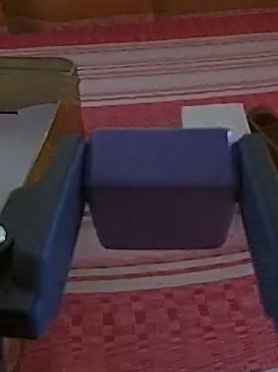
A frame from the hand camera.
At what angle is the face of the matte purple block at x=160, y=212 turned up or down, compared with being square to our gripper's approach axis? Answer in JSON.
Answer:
{"direction": "down", "degrees": 18}
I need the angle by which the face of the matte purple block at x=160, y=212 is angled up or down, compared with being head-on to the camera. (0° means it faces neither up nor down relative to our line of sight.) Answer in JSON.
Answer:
{"direction": "down", "degrees": 55}
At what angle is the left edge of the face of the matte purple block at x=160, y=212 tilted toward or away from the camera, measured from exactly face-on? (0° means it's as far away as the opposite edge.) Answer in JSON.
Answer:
{"direction": "away", "degrees": 1}
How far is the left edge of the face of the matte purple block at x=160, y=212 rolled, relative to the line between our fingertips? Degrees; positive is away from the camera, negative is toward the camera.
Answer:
1
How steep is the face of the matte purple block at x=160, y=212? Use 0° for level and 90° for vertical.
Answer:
79 degrees.
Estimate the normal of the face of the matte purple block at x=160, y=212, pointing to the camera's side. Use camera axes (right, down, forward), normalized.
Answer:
(-0.05, 0.79, -0.61)
